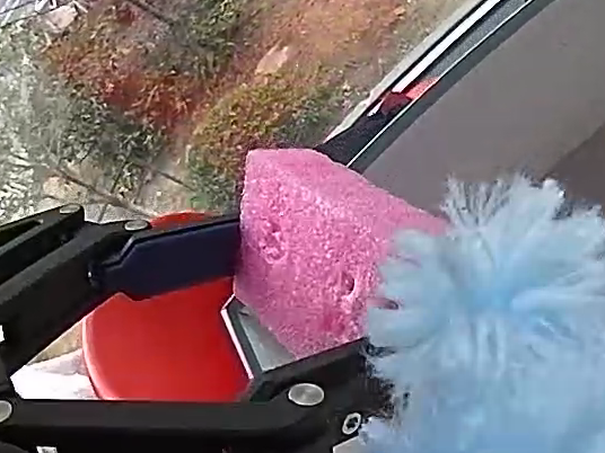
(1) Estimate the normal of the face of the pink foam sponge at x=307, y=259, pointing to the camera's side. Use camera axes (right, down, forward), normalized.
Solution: x=-0.85, y=0.05, z=-0.52
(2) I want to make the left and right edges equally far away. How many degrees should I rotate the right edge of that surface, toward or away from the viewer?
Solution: Turn it 58° away from the viewer
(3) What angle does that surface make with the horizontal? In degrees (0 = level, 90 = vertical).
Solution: 25°
